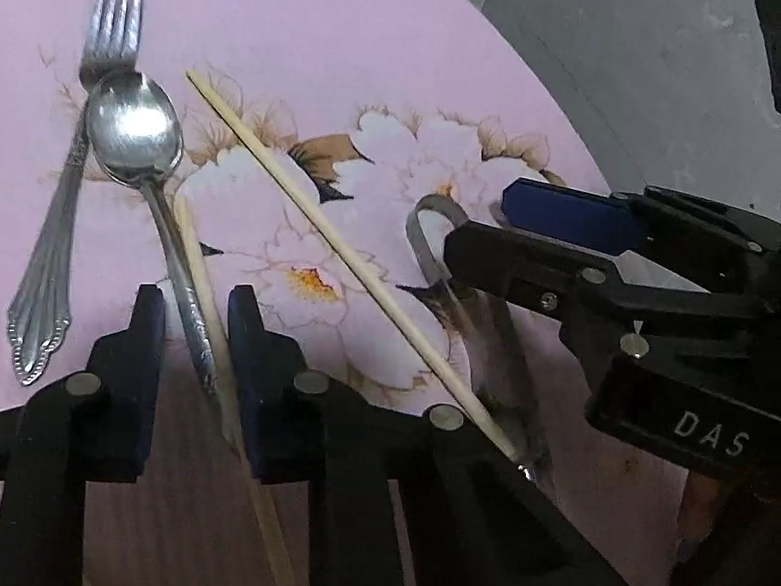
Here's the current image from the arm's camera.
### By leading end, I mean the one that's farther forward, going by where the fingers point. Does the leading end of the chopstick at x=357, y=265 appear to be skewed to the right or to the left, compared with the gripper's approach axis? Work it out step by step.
Ends: upper x=185, y=72; lower x=511, y=464
Axis, lower to upper (right, down, forward): [-0.65, -0.76, 0.10]
Fingers: [-0.40, -0.48, 0.78]
Result: left

